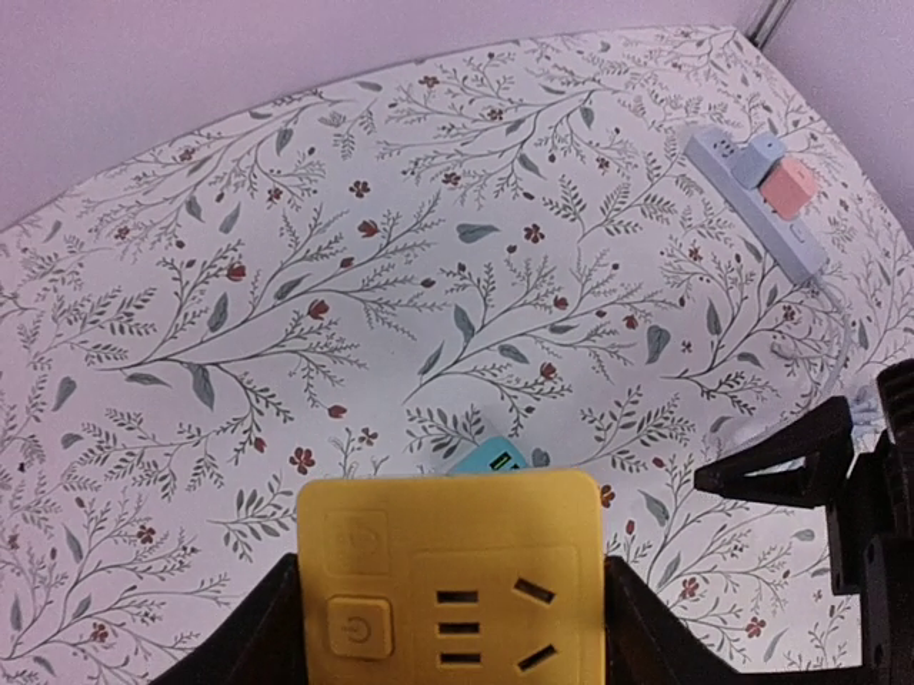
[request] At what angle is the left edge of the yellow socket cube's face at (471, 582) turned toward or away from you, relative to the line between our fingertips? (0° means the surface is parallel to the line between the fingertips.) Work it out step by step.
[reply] Normal (right, down, forward): [-0.10, -0.25, -0.96]
Line between the fingertips: [1.00, 0.00, 0.01]
Result: away by 6 degrees
